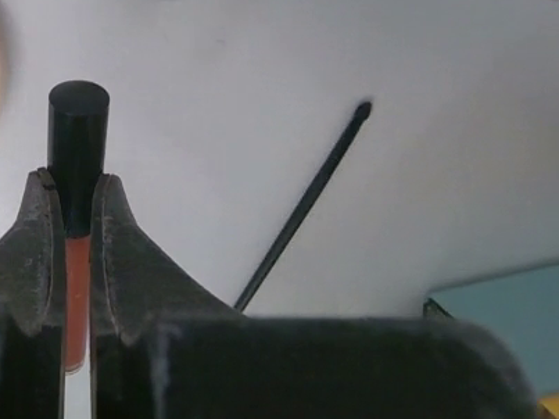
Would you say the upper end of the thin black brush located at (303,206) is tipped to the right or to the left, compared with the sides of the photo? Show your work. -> Ends: upper (370,100); lower (238,310)
Result: right
